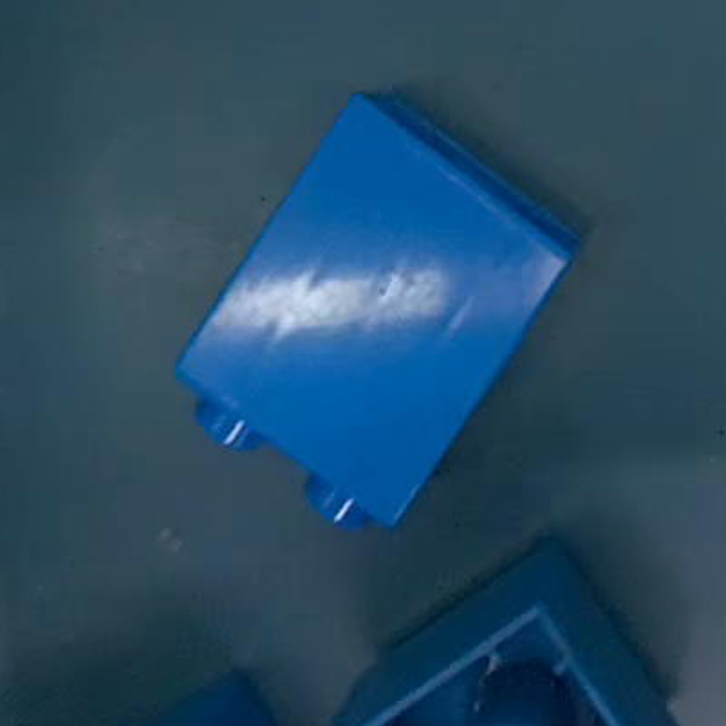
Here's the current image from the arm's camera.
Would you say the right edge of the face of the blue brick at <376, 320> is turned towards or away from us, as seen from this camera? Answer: towards us
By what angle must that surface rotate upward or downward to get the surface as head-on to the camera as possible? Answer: turn it 10° upward
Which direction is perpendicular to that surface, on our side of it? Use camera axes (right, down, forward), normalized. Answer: x=-0.25, y=0.20, z=-0.95
